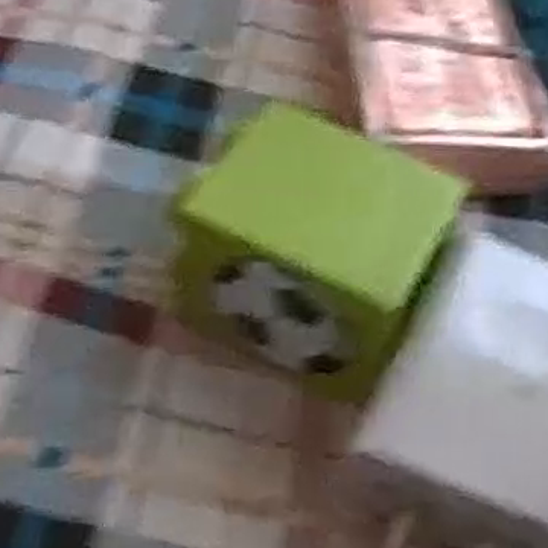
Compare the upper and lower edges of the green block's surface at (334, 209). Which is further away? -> Upper.
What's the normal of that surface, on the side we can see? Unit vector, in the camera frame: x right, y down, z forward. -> (0.08, -0.59, -0.80)
